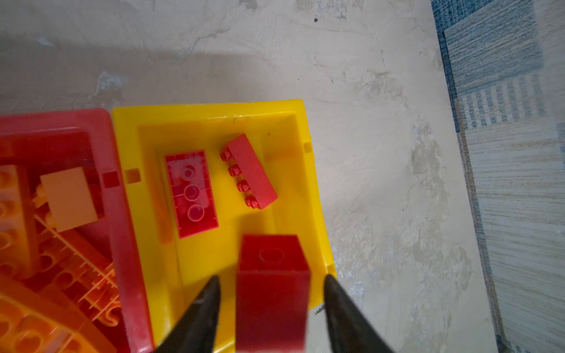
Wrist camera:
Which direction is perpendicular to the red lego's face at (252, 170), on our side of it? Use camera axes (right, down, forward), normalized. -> (0.43, -0.02, -0.90)
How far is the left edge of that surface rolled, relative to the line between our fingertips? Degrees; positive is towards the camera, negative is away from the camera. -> 22
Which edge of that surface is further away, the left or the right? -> The right edge.
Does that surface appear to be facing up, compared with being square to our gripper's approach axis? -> Yes.
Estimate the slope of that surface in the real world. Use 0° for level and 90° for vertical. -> 1°.
